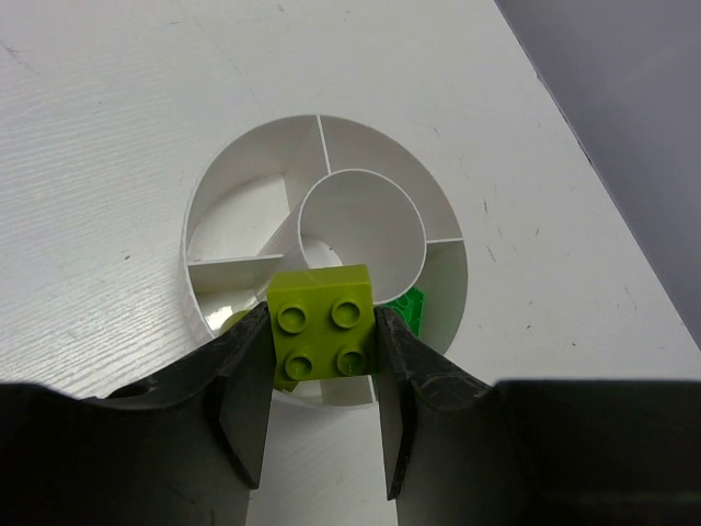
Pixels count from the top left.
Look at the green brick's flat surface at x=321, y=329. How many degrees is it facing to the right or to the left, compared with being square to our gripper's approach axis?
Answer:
Right by 2°.
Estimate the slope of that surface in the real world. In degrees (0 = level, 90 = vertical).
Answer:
37°.
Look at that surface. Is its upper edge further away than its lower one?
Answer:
No.
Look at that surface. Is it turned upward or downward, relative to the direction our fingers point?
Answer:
Up.
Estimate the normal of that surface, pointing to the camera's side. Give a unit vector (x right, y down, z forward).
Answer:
[0.04, 0.26, -0.96]
